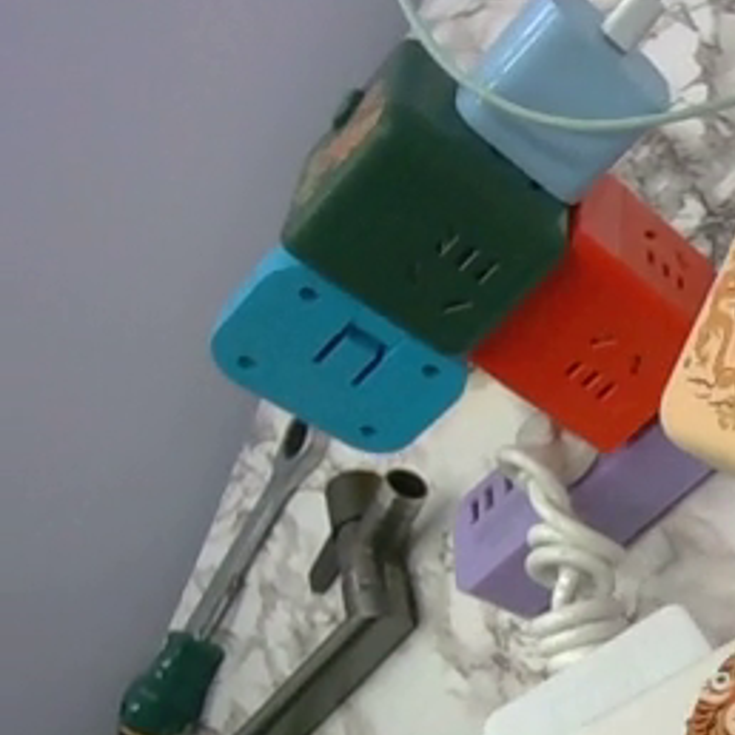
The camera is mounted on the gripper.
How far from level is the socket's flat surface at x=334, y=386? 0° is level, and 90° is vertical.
77°
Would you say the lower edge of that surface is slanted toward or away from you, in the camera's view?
Away from me
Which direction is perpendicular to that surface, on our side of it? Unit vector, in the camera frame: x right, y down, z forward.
[-0.14, 0.60, -0.79]
